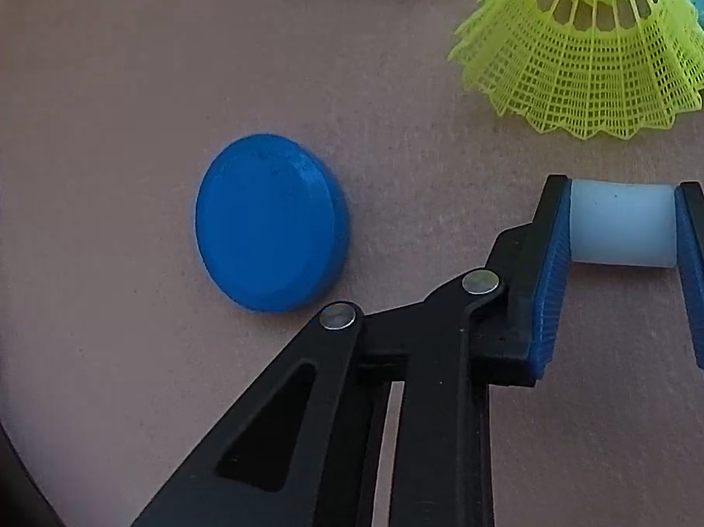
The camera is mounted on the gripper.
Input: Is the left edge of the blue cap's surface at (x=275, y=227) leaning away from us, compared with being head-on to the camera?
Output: yes
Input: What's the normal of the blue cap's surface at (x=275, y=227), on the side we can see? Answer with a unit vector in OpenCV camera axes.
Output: x=-0.34, y=-0.01, z=-0.94
